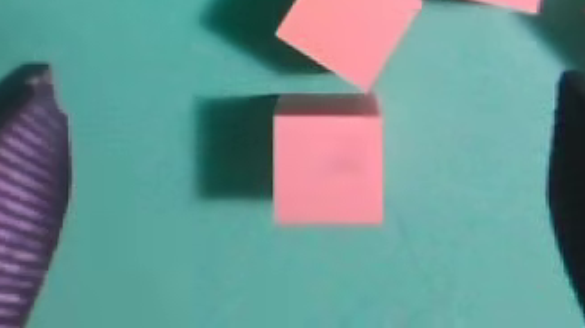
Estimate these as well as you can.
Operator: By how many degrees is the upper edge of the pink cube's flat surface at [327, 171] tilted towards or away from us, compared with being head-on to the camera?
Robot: 19 degrees towards
